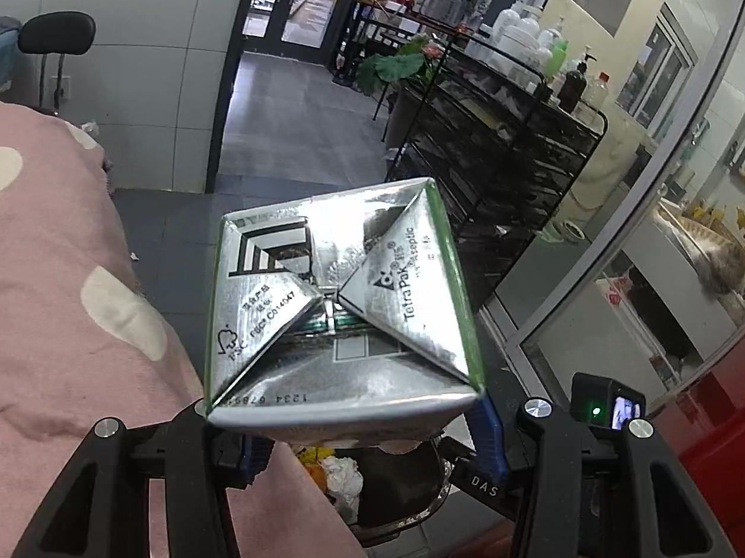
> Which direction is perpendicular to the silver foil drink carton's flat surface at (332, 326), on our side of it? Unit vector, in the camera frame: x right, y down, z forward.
(-0.11, -0.44, -0.89)
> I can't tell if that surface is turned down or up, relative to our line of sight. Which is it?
up
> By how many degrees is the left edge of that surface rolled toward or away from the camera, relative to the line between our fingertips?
away by 6 deg
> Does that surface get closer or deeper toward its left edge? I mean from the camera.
deeper
